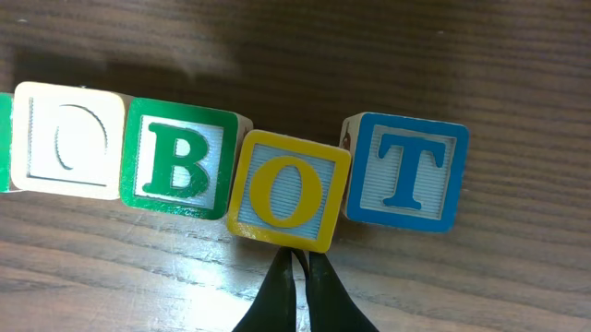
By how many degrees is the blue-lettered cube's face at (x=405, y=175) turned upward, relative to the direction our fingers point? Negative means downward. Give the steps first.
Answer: Normal (right, down, forward): x=0.00, y=0.09, z=-1.00
Fingers: x=0.00, y=-0.42, z=0.91
Result: 19
